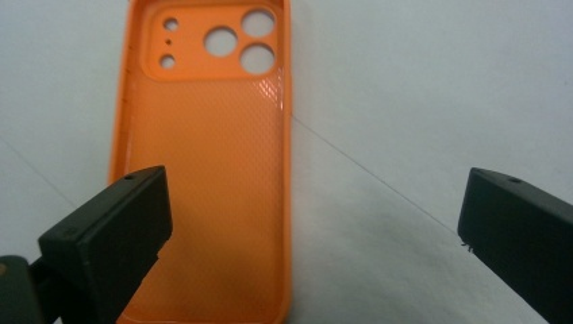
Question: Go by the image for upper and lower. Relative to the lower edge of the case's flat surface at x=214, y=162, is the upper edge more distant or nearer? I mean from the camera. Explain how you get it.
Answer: Normal (right, down, forward): x=-0.03, y=-0.20, z=-0.98
Result: More distant

